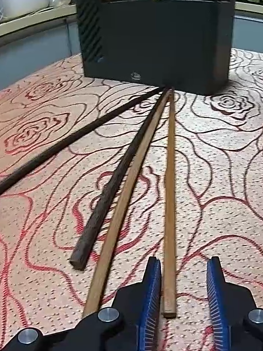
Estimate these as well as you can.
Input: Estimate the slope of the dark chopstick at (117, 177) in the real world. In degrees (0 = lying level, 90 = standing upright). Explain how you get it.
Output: Ends: upper (166, 89); lower (74, 268)
Axis, lower to upper (right, down, forward): [0.28, -0.60, 0.75]
Up: [-0.10, -0.77, -0.63]
Result: 2 degrees
